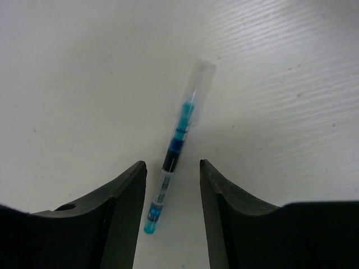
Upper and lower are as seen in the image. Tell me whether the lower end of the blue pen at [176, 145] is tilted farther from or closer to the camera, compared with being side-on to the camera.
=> Farther
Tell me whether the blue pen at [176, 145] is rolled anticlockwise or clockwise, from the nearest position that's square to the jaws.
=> Clockwise
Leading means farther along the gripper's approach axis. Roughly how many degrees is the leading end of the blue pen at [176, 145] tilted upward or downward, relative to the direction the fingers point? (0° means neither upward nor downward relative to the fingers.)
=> 54° up
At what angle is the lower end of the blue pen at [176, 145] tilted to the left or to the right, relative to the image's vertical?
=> 18° left
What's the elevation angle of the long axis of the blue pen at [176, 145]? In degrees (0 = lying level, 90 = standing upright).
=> 1°
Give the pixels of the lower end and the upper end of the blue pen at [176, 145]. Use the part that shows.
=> [147, 233] and [203, 61]
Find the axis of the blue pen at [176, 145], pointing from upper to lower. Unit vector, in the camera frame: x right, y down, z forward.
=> (-0.30, 0.93, 0.23)
